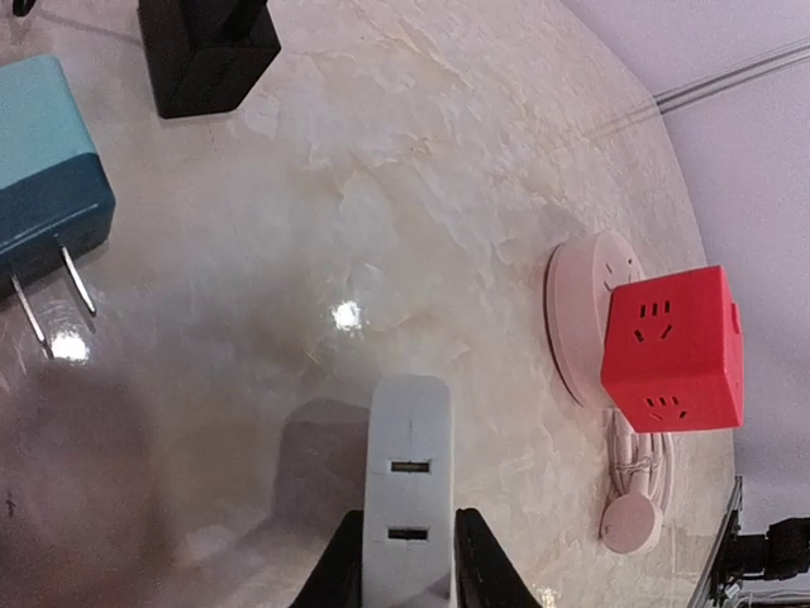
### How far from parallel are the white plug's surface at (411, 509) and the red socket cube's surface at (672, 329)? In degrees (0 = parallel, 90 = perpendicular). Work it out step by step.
Normal (right, down, forward): (0.07, -0.46, -0.89)
Other normal: (-0.69, -0.55, -0.47)
Result: 52 degrees

